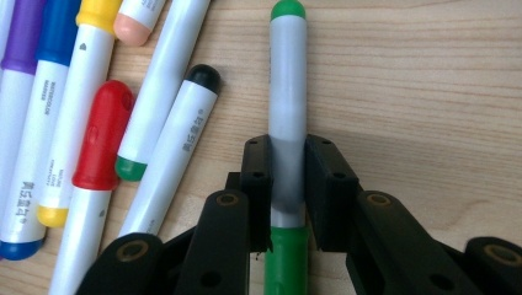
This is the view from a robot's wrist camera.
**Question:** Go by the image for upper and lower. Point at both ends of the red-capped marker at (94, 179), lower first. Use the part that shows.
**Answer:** (69, 293) and (116, 80)

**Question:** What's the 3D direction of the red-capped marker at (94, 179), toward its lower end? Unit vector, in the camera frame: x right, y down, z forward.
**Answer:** x=-0.22, y=0.98, z=0.00

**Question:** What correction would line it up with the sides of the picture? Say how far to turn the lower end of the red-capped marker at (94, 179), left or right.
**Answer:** Turn it right by 12 degrees

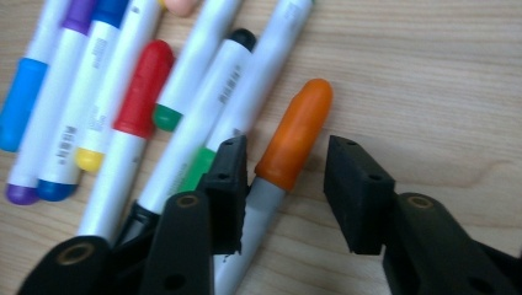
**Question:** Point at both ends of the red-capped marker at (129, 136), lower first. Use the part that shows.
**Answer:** (95, 239) and (162, 40)

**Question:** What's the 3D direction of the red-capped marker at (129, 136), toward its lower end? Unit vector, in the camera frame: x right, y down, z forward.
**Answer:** x=-0.28, y=0.96, z=-0.09

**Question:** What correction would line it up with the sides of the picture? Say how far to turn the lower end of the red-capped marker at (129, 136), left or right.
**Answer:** Turn it right by 19 degrees

